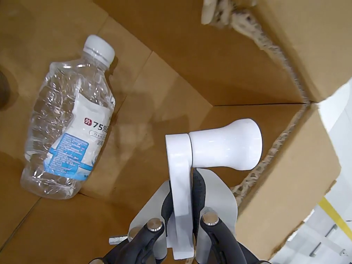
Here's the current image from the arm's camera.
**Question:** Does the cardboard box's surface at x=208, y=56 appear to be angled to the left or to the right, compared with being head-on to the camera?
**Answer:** left

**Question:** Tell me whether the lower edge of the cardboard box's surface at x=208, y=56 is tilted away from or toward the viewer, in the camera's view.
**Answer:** away

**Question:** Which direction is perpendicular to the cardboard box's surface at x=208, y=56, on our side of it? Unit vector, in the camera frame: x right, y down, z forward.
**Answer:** [-0.54, 0.83, -0.10]

